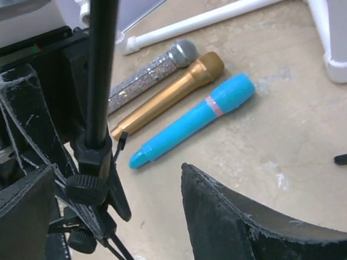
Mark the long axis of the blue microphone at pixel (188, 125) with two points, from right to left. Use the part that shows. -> (250, 80) and (129, 166)
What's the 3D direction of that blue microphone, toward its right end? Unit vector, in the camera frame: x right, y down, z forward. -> [0.80, -0.58, -0.13]
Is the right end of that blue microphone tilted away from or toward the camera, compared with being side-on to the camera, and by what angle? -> toward the camera by 5°
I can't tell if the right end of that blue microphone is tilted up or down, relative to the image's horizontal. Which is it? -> up
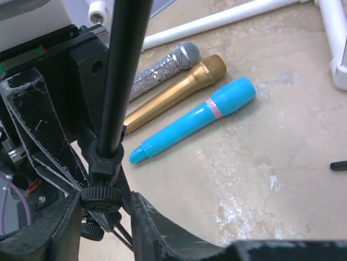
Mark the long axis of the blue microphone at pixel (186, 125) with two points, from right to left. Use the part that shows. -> (252, 84) and (129, 160)
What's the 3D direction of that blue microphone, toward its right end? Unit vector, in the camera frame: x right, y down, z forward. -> [0.84, -0.53, -0.11]
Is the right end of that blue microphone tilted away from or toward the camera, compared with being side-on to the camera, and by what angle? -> toward the camera by 4°
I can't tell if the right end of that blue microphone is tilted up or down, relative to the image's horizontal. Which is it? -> up
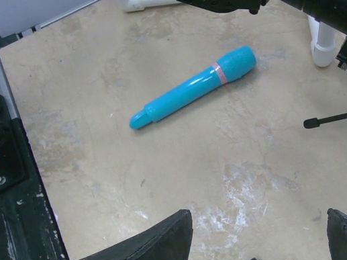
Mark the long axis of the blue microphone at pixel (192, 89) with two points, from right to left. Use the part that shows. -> (253, 54) and (129, 126)
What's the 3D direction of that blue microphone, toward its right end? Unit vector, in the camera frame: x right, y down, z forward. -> [0.85, -0.52, -0.12]
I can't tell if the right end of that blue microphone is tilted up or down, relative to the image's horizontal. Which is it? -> up
